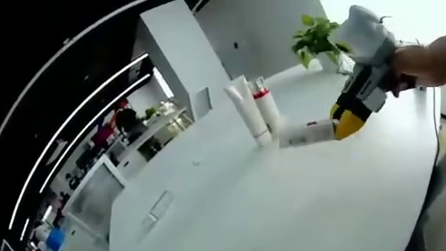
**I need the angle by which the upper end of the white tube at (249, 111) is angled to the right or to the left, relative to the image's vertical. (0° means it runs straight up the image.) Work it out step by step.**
Ends: upper (232, 80); lower (265, 143)
Result: left by 28°

